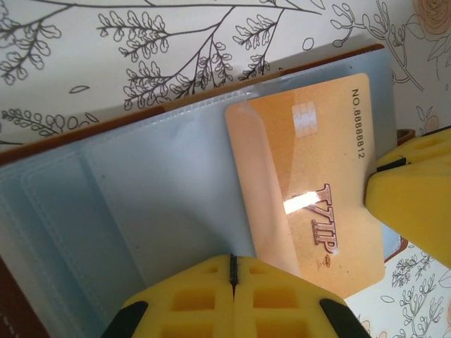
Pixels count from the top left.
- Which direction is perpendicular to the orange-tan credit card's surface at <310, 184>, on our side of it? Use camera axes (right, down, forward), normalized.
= [0.30, 0.16, -0.94]
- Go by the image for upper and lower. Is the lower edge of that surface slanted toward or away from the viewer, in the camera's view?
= Away
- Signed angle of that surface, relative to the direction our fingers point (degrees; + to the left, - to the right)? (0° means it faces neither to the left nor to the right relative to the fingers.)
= -19
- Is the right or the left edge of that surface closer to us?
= Left
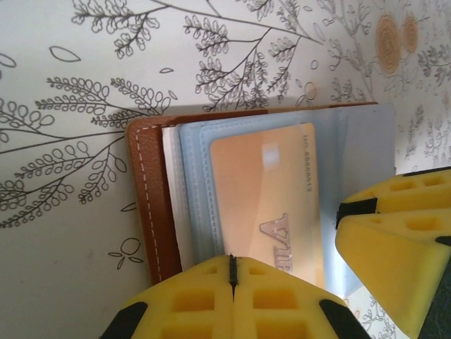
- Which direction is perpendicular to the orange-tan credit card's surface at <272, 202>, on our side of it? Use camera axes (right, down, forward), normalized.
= [0.55, 0.05, -0.83]
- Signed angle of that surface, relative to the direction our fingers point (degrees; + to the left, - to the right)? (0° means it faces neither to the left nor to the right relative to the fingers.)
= -36
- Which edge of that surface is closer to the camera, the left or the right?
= Left
